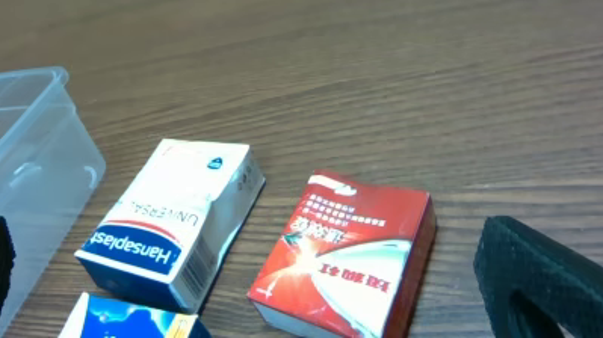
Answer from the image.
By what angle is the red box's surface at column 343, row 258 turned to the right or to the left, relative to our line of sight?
14 degrees left
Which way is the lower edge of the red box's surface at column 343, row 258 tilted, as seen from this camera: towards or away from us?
towards
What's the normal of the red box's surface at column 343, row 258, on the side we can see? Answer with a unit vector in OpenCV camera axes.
x=-0.25, y=-0.68, z=-0.69
